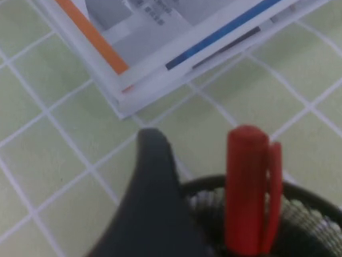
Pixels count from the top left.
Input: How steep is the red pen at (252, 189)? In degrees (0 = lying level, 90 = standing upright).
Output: 47°
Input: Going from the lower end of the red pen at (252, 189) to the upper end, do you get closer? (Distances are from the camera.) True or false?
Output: true
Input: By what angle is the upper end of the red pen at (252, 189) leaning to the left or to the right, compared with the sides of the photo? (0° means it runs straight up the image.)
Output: 0°
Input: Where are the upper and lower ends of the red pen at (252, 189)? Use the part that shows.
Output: (252, 126) and (251, 256)
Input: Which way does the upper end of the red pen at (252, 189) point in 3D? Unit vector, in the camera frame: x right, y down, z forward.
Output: (-0.02, -0.92, -0.39)
